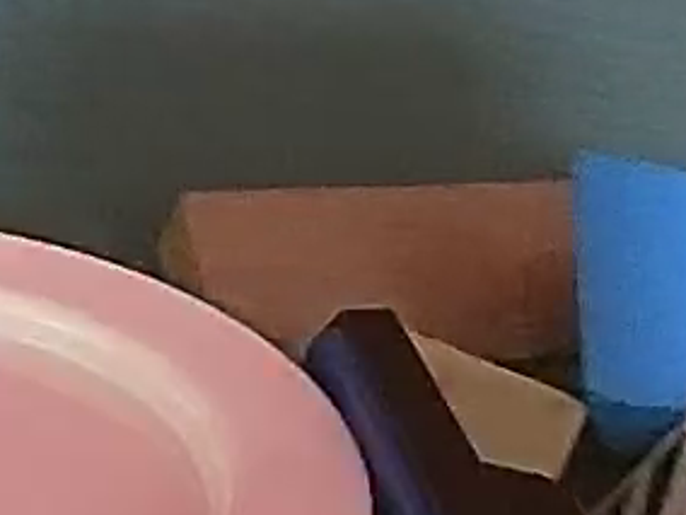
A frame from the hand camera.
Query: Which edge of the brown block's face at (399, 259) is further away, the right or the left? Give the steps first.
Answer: Normal (right, down, forward): (0.32, -0.58, -0.75)
Result: right
